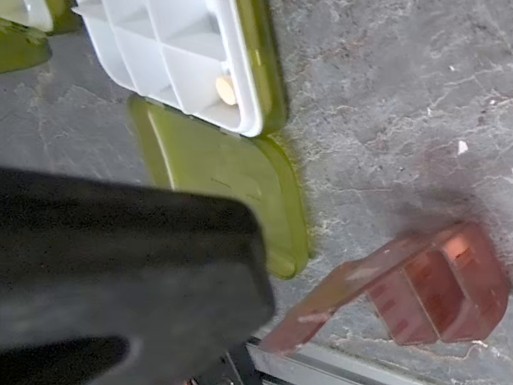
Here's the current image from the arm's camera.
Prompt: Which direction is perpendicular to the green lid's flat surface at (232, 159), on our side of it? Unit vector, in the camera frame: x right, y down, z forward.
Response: (-0.82, 0.41, -0.40)

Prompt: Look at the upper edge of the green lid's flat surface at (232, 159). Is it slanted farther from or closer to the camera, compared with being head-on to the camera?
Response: Closer to the camera.

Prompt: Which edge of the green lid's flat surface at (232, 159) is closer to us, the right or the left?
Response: The right edge.

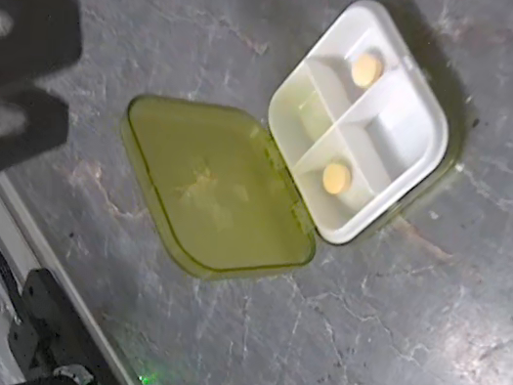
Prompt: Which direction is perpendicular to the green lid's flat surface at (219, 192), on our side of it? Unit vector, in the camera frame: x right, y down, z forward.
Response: (0.57, -0.55, -0.61)

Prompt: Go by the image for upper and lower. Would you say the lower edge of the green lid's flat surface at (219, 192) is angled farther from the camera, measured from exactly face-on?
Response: No.

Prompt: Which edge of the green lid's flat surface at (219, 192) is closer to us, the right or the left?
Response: The left edge.

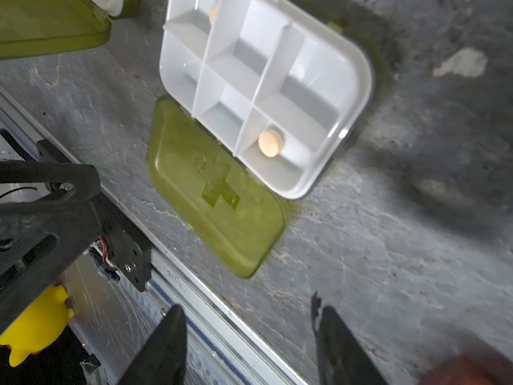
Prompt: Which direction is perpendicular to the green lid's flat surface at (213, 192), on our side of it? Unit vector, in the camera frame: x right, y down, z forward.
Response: (-0.57, 0.42, -0.71)

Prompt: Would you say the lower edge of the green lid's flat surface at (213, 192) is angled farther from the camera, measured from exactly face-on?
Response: Yes.

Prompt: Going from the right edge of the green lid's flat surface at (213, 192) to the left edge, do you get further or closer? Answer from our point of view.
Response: Further.

